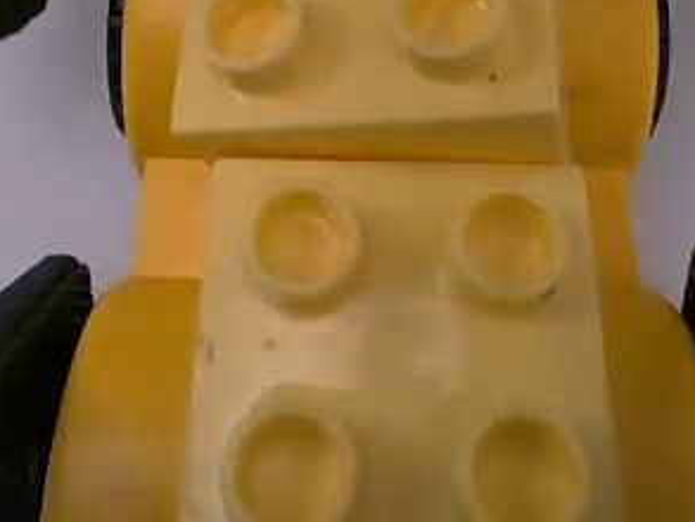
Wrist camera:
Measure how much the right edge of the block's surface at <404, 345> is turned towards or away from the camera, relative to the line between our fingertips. 2 deg away from the camera
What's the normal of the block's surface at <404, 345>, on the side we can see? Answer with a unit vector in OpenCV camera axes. [-0.01, -0.15, -0.99]
